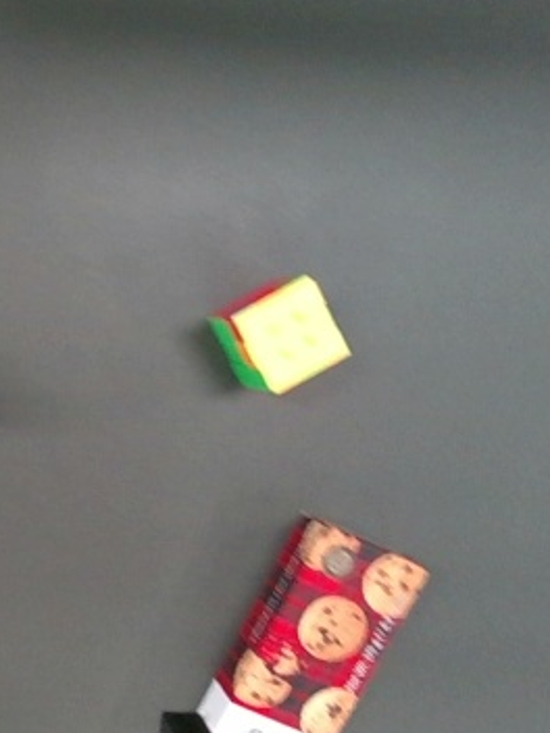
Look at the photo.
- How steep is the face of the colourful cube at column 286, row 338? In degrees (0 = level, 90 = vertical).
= 6 degrees.
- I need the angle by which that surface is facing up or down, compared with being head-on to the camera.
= 1 degree down.
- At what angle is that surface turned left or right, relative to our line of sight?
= 17 degrees right.
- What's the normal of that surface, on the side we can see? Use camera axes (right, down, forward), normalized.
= x=0.29, y=0.06, z=-0.96
